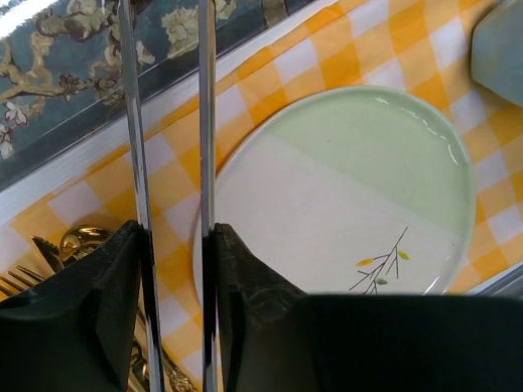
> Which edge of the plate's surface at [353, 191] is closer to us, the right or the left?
Left
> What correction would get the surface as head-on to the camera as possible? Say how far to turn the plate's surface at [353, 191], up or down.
Turn it up by 22°
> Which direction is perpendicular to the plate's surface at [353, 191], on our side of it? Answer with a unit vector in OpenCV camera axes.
x=0.36, y=0.32, z=-0.88
